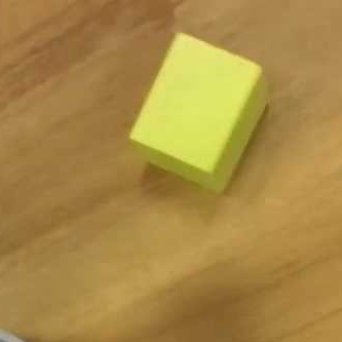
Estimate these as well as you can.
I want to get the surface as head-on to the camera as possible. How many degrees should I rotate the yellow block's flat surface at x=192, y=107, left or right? Turn it right by 1 deg
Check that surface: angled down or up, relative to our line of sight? Up
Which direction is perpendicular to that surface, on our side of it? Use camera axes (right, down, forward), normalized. x=-0.04, y=-0.19, z=-0.98
